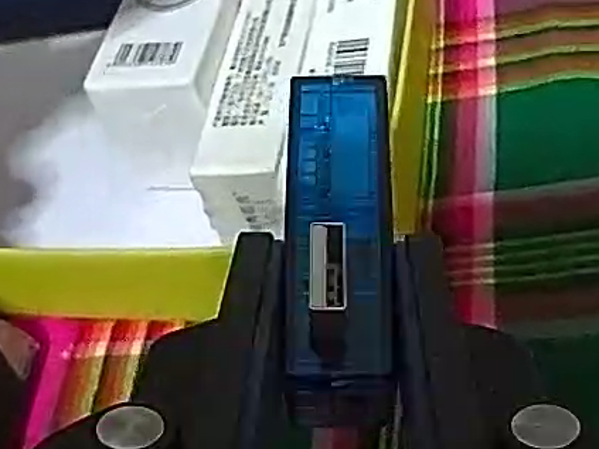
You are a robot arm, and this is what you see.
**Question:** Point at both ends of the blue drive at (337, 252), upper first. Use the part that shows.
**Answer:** (340, 76) and (334, 427)

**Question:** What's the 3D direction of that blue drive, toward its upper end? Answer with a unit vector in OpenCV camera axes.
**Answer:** [0.04, -0.83, 0.56]

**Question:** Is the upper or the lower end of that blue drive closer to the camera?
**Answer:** lower

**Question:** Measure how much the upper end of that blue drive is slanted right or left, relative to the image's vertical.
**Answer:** 1° right

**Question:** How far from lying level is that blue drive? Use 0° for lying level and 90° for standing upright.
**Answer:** 2°

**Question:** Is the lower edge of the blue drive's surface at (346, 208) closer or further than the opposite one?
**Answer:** closer

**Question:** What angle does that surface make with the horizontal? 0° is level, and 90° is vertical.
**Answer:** 12°

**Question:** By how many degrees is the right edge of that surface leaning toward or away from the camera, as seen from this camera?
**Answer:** 5° toward

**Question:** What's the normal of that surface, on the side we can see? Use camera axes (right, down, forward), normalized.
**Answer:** [-0.11, -0.55, -0.83]

